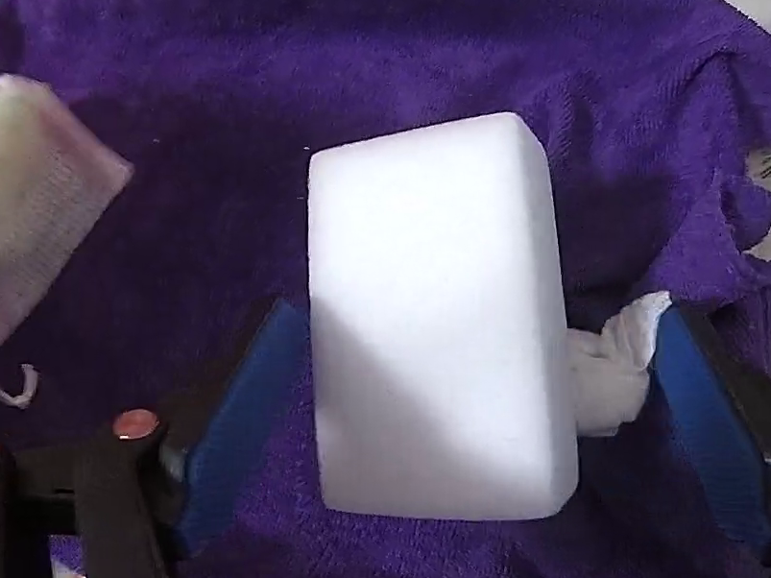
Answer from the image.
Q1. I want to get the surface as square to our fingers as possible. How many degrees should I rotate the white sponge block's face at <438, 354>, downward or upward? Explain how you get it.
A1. Normal (right, down, forward): (-0.42, -0.03, -0.91)
Fingers: (0.14, -0.47, 0.87)
Result: turn it down by 29°

